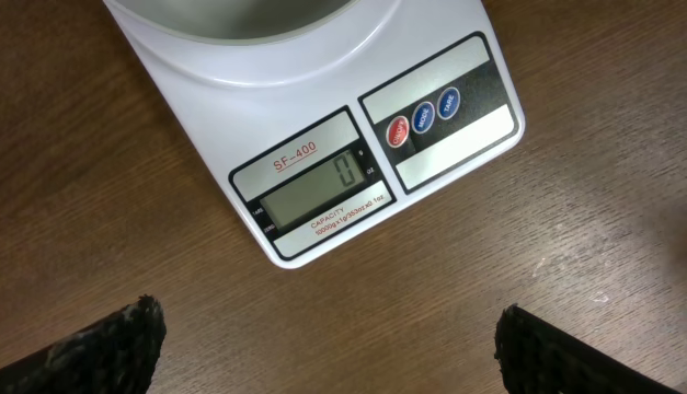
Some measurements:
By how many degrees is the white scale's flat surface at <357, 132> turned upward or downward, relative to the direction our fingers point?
11 degrees upward.
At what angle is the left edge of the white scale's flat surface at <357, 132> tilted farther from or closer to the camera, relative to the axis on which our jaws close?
7 degrees closer to the camera.
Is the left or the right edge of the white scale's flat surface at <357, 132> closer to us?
The left edge.
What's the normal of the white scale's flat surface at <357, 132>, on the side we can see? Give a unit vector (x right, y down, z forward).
x=0.13, y=0.26, z=-0.96
